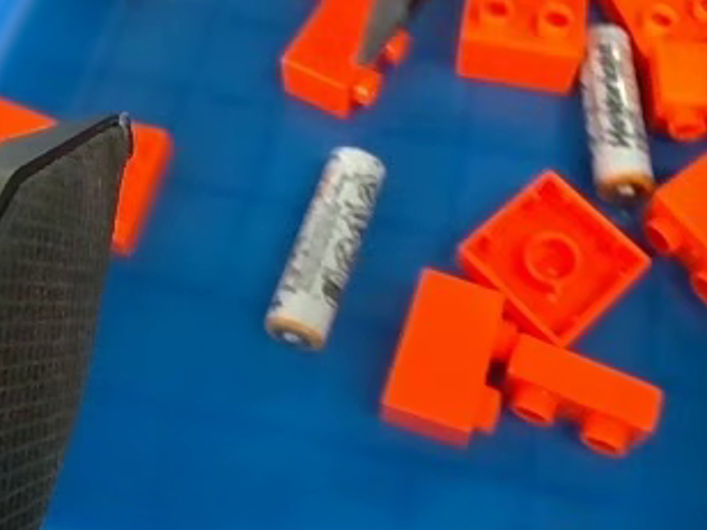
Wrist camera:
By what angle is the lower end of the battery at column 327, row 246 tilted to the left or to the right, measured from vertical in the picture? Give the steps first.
Ends: lower column 288, row 343; upper column 364, row 151
Result: 22 deg left.
